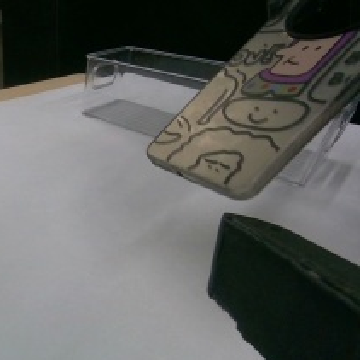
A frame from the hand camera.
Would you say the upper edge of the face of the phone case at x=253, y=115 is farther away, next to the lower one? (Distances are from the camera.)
yes
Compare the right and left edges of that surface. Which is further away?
the left edge
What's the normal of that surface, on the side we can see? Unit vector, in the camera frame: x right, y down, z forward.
(-0.31, -0.63, -0.71)
